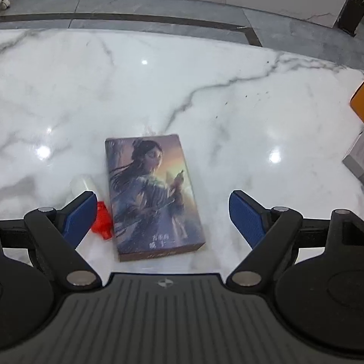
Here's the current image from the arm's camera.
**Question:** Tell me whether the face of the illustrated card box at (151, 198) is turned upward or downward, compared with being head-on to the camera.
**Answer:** upward

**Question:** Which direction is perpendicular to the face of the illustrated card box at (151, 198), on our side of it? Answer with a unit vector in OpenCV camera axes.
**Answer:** [0.18, -0.44, -0.88]

